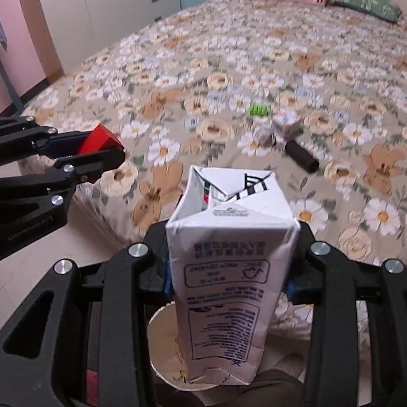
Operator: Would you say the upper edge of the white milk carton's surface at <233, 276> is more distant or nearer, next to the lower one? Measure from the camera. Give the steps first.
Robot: Normal (right, down, forward): x=-0.03, y=0.46, z=-0.89
Result: nearer
